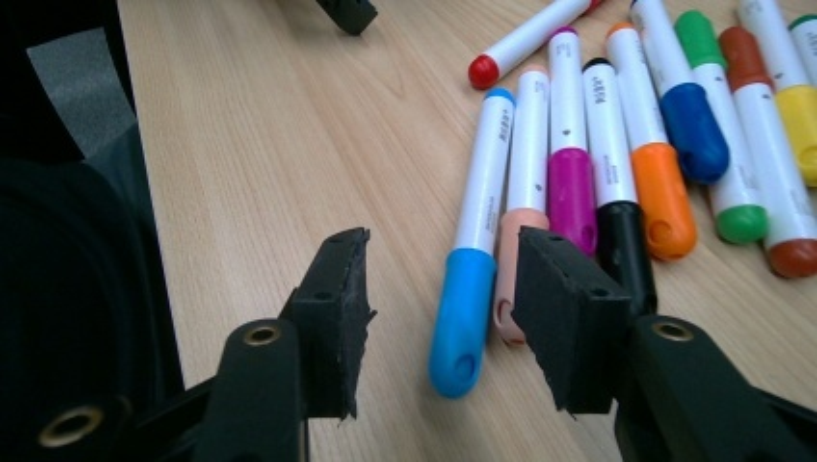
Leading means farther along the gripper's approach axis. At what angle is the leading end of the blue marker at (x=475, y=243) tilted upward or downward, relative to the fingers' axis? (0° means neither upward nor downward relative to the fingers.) 39° upward.
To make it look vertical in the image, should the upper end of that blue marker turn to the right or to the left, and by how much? Turn it 10° to the left.
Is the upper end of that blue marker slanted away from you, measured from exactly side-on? Yes.
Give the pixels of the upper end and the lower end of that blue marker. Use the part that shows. (x=501, y=89) and (x=449, y=397)
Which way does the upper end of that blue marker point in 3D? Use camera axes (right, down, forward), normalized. [0.23, -0.82, 0.53]
